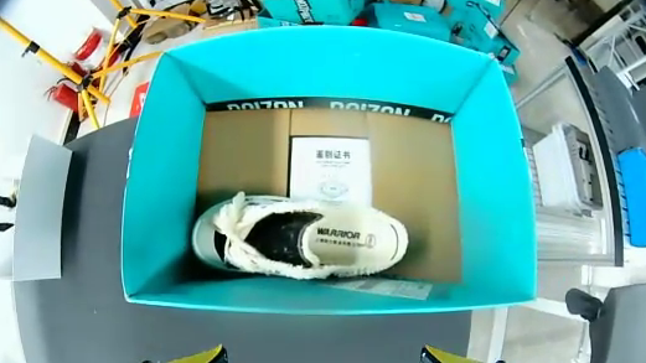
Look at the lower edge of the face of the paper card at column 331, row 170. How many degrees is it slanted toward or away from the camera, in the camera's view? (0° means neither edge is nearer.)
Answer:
Toward the camera by 18 degrees
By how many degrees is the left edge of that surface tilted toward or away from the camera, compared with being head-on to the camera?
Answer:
0 degrees
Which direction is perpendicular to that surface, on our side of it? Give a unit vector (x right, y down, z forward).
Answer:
(-0.03, -0.27, -0.96)
